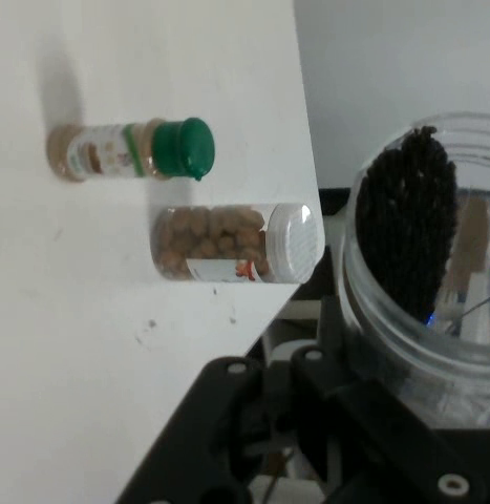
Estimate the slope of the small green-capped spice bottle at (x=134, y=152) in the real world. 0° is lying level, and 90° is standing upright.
87 deg
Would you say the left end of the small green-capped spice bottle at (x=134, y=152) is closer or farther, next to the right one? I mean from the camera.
farther
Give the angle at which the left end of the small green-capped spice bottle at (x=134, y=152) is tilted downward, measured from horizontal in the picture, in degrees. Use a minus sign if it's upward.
1
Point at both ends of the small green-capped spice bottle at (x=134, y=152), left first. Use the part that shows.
(x=47, y=154) and (x=214, y=150)
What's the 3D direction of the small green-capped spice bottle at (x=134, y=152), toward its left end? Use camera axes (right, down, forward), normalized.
[-0.90, -0.02, 0.43]
